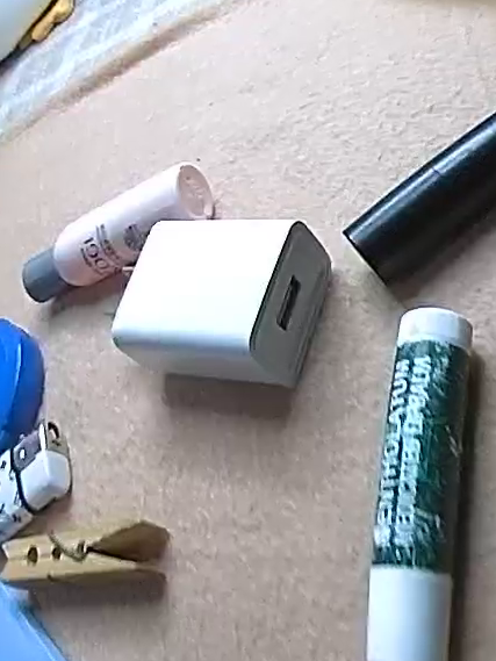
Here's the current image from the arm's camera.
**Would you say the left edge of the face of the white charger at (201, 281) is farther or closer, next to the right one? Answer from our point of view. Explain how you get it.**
Normal (right, down, forward): x=-0.52, y=-0.43, z=-0.74
Result: farther

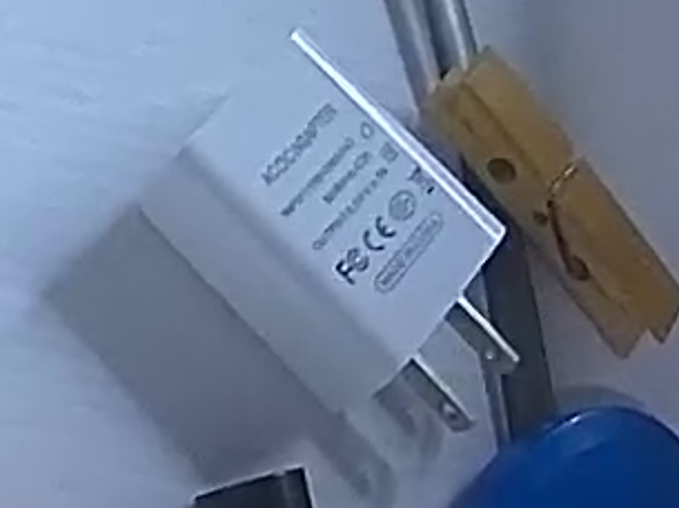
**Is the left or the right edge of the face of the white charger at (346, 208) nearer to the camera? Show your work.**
Normal (right, down, forward): x=0.41, y=-0.29, z=-0.87
Result: left

